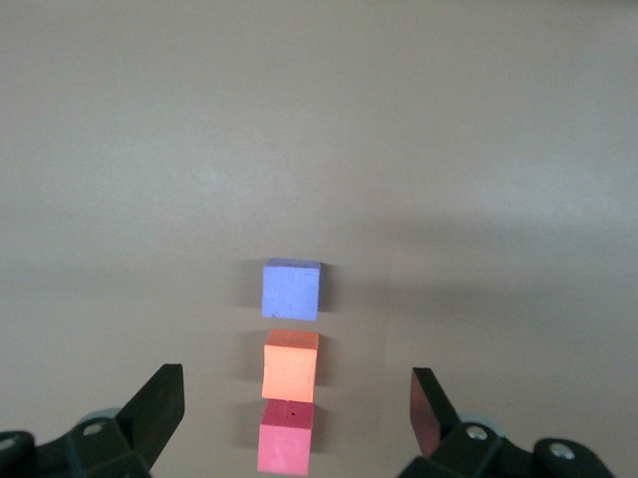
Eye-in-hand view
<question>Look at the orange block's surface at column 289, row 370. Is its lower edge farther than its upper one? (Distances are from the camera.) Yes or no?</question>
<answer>Yes</answer>
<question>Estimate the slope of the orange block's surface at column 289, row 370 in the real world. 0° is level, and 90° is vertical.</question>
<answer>0°</answer>
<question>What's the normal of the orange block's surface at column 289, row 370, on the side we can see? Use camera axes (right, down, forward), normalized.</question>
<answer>[-0.03, 0.09, -1.00]</answer>
